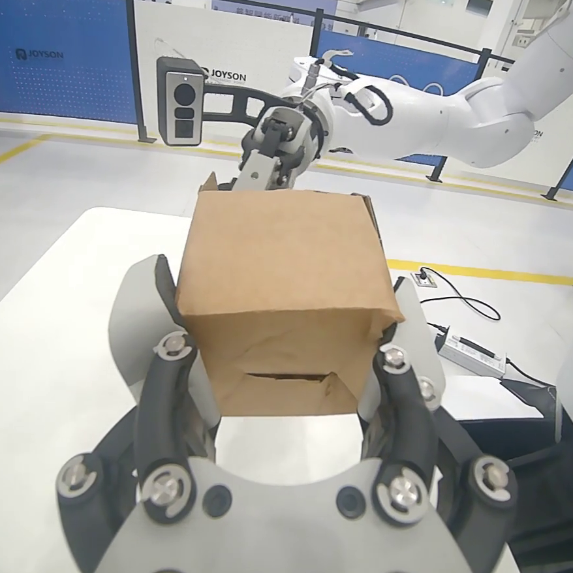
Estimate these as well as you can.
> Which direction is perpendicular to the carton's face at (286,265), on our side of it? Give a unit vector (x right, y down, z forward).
(0.05, -0.54, -0.84)
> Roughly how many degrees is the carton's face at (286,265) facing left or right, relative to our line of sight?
right by 4°
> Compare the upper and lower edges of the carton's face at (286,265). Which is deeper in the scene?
the upper edge
